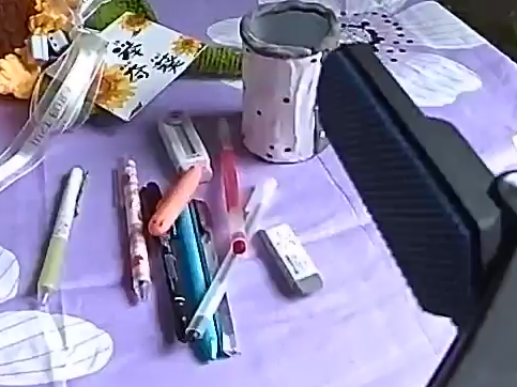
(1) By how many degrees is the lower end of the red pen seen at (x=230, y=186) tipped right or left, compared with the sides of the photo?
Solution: 7 degrees right
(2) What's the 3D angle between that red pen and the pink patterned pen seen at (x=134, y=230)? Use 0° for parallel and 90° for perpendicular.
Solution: 8 degrees
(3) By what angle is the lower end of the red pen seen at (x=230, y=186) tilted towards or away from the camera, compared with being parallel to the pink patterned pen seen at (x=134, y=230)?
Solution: 4 degrees towards the camera
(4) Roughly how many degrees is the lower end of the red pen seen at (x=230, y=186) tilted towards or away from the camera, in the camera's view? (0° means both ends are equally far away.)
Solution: 51 degrees towards the camera
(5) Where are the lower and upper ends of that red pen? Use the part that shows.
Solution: (x=238, y=254) and (x=221, y=118)
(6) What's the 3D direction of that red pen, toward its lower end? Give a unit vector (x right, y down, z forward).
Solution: x=0.13, y=0.65, z=-0.75
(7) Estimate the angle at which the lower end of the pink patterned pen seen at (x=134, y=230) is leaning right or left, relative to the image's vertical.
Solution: 7 degrees right
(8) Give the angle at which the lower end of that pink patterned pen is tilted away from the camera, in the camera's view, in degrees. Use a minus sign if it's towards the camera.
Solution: -44
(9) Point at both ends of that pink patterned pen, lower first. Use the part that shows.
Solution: (x=143, y=301) and (x=125, y=159)
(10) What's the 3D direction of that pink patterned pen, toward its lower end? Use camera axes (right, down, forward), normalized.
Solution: x=0.25, y=0.67, z=-0.70
